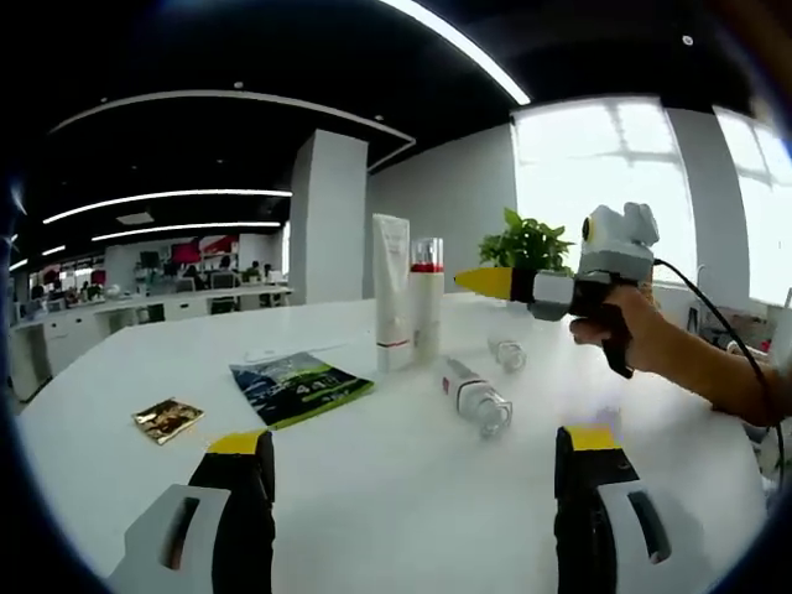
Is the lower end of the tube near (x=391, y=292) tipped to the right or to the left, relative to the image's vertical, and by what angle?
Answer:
3 deg right
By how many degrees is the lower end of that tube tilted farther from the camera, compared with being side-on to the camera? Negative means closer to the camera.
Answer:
5
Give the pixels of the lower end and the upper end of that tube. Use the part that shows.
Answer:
(x=396, y=371) and (x=388, y=214)
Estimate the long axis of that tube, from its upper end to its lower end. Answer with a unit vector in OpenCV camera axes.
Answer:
[0.05, 0.99, 0.09]
